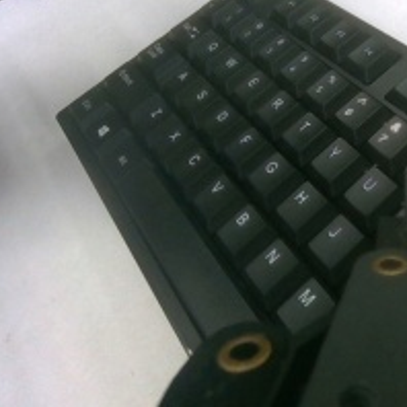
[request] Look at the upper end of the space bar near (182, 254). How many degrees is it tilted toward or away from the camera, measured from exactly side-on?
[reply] away by 42°
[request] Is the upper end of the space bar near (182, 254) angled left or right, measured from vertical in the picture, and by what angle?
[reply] left by 32°
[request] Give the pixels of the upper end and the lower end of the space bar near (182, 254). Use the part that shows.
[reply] (131, 171) and (232, 334)
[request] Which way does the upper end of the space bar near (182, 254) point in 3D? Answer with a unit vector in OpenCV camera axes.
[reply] [-0.41, -0.60, 0.69]
